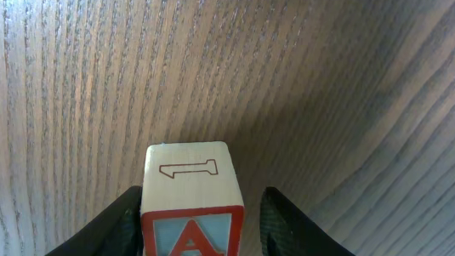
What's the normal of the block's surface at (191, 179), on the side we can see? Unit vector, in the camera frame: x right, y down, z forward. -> x=0.03, y=-0.79, z=-0.61
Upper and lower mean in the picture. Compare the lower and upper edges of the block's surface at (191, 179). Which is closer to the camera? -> the lower edge
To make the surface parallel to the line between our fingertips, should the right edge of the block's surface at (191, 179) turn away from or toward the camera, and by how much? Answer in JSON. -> {"turn": "away", "degrees": 2}
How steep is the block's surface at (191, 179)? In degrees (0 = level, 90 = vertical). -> 87 degrees
